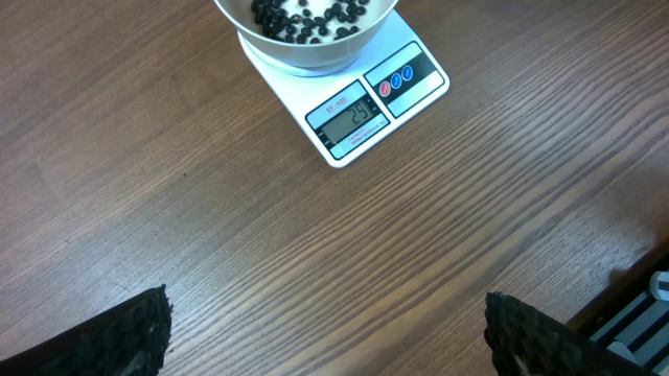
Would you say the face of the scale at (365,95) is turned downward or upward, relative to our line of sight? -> Upward
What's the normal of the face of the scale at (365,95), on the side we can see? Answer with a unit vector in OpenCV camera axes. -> x=0.06, y=-0.09, z=-0.99
